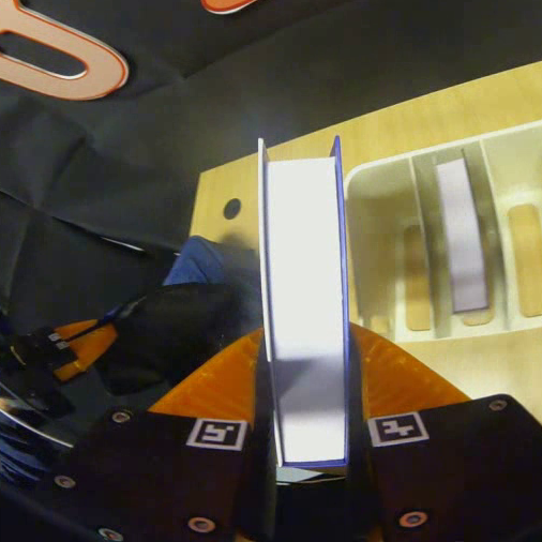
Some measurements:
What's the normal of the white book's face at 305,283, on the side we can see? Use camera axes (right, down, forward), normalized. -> x=-0.12, y=-0.06, z=-0.99
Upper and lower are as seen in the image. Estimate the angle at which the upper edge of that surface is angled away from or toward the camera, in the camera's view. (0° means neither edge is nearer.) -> away by 1°
